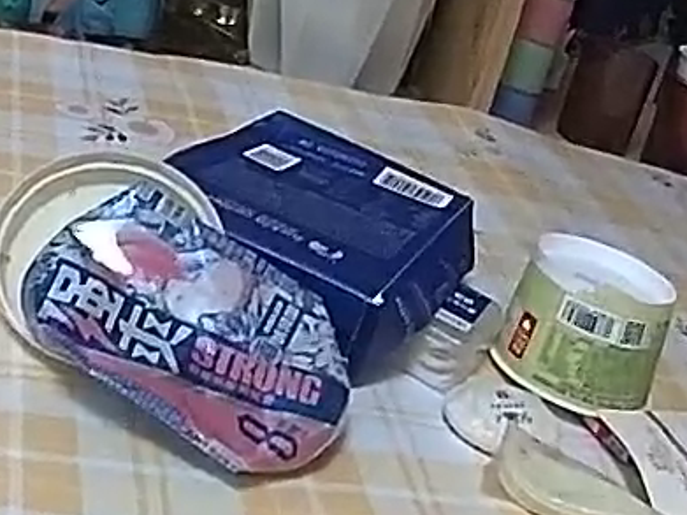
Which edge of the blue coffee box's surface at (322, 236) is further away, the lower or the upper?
The upper edge
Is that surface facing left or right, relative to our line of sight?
Right
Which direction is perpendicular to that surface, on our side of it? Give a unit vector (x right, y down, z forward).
x=0.28, y=-0.88, z=-0.39
